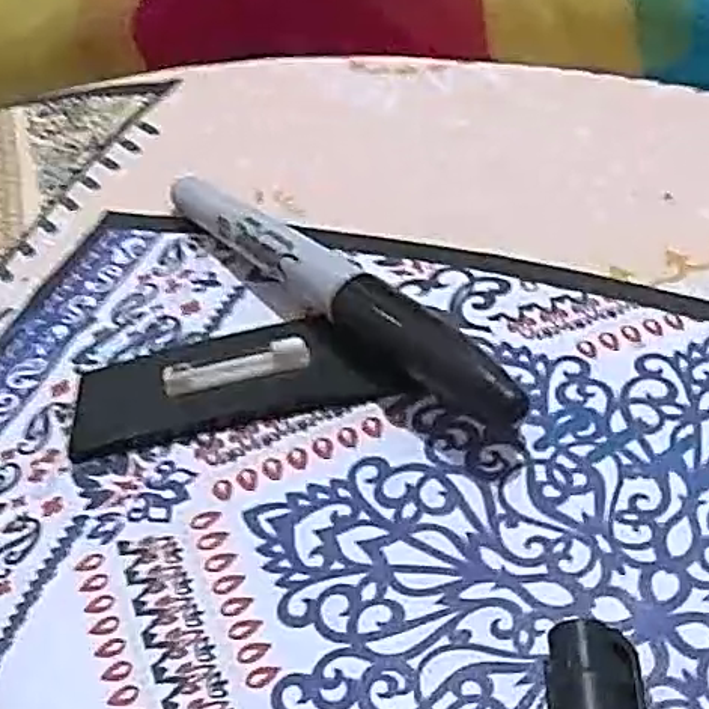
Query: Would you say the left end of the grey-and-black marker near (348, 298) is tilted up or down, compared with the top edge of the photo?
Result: up
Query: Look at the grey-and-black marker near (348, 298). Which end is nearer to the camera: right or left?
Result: the right end
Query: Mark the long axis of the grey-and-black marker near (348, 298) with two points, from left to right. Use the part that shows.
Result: (174, 183) and (520, 420)
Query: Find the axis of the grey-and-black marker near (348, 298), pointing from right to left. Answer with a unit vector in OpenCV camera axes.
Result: (-0.60, -0.46, 0.65)
